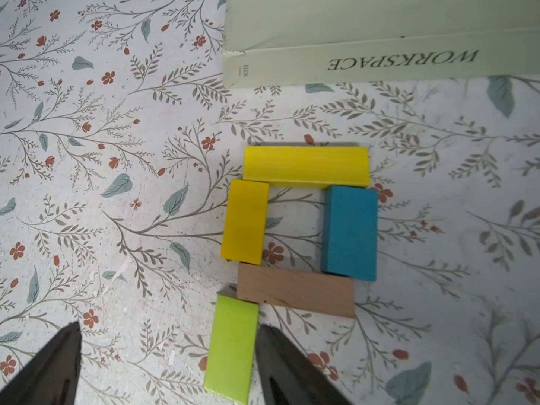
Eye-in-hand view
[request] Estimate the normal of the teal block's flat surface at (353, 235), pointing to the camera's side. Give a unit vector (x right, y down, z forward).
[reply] (0.10, -0.25, -0.96)
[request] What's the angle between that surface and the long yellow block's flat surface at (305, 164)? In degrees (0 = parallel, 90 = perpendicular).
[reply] 1 degree
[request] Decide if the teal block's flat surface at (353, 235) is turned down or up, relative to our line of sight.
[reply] up
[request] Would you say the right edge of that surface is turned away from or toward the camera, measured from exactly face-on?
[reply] away from the camera
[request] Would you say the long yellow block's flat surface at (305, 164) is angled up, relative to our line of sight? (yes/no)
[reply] yes
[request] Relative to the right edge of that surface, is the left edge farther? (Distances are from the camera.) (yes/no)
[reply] no
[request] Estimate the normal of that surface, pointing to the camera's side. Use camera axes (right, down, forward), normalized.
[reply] (0.12, -0.24, -0.96)
